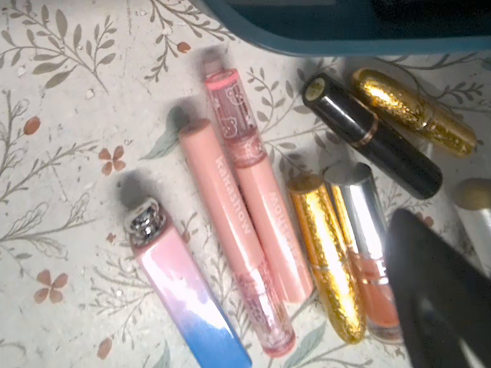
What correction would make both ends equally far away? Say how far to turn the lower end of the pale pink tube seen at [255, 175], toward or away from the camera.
Turn it 28° toward the camera.
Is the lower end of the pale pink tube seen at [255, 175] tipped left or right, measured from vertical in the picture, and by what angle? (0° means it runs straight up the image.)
19° right.
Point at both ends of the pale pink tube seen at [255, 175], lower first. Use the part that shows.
[300, 302] and [218, 71]
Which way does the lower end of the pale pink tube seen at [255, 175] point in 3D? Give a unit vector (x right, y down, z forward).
(0.31, 0.84, 0.45)
